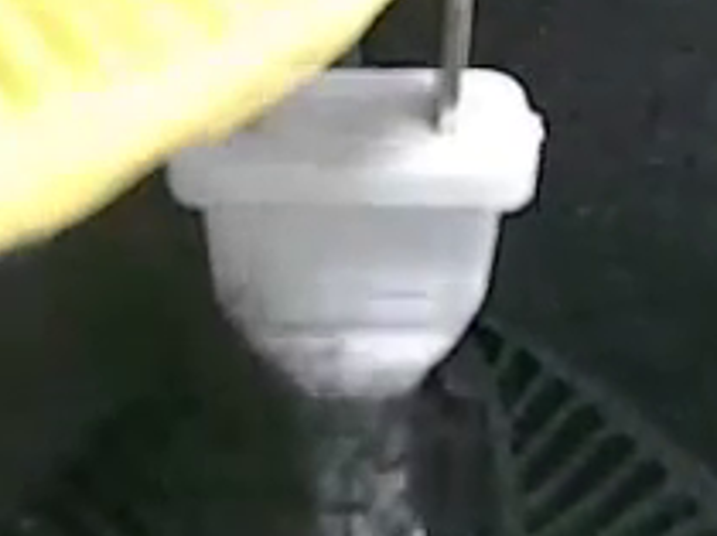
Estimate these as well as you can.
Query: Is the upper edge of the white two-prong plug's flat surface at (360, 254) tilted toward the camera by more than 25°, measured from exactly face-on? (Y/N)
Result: Y
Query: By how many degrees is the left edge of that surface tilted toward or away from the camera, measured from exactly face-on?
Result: Away by 3°.
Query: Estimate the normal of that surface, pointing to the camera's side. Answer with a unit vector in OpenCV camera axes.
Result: (-0.05, 0.68, -0.73)
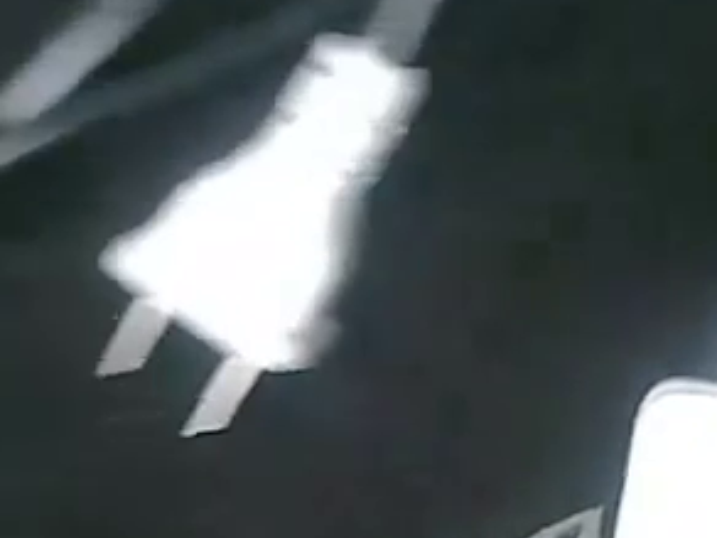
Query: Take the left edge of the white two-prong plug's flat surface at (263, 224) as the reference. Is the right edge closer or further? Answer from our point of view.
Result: Closer.
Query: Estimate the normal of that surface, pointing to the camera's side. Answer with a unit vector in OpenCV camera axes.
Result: (-0.29, 0.07, -0.96)
